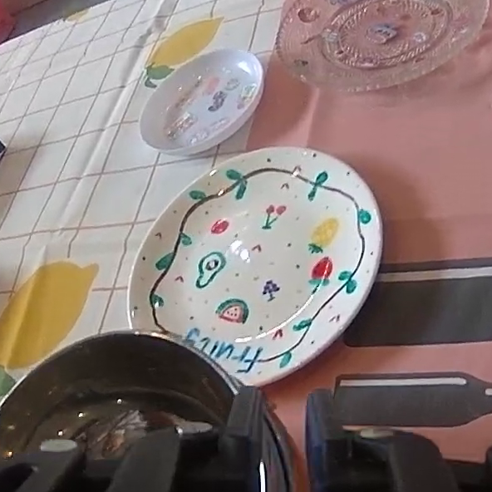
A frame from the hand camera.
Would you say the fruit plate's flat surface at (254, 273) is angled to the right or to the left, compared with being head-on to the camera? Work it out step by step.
Normal (right, down, forward): [-0.44, -0.52, -0.73]
Result: left
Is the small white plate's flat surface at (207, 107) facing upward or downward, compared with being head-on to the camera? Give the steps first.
Normal (right, down, forward): [-0.44, -0.52, -0.73]
Result: up
